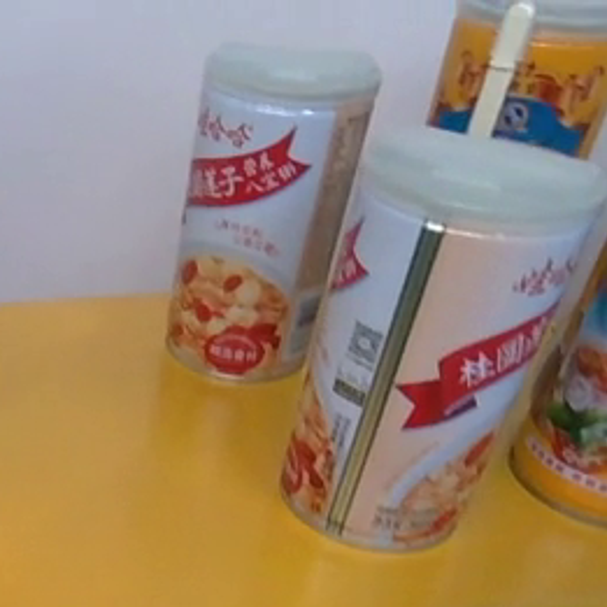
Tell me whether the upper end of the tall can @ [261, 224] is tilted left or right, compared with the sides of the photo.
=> right
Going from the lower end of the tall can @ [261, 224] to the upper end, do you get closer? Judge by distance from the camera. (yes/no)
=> yes
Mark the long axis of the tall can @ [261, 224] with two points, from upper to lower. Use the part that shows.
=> [301, 45] and [226, 381]
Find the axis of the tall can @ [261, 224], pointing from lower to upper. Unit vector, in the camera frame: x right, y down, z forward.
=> [0.21, -0.89, -0.41]
